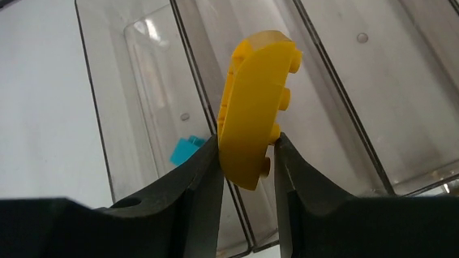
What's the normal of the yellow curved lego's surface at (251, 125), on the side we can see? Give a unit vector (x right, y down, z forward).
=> x=-0.10, y=0.46, z=-0.88
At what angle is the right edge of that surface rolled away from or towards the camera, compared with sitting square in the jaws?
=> 1 deg towards
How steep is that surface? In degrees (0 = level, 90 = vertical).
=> 39 deg
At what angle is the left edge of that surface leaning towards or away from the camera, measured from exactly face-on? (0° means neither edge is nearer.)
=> 3 deg away
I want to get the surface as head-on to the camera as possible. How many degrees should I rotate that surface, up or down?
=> turn it 27 deg up
